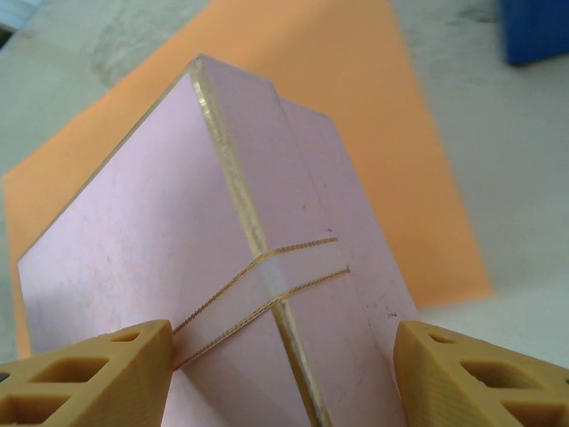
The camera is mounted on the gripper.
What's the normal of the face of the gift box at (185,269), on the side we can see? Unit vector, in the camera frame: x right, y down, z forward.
[-0.57, 0.04, -0.82]

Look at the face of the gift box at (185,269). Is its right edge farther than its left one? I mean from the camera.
no

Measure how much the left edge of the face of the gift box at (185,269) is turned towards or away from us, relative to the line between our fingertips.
34° away from us

